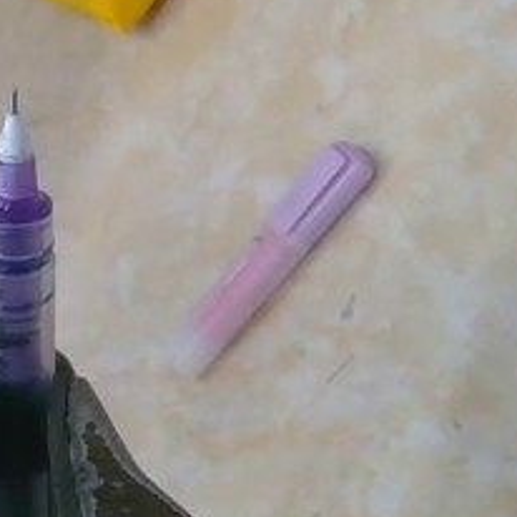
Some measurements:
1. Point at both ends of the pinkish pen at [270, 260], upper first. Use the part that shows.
[362, 148] and [180, 368]
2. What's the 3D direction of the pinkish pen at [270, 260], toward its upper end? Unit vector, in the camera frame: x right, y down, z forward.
x=0.62, y=-0.76, z=-0.21
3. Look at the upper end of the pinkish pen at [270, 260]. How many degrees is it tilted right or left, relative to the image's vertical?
Right by 40°.
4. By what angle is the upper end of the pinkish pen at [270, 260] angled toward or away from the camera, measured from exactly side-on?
Toward the camera by 12°.
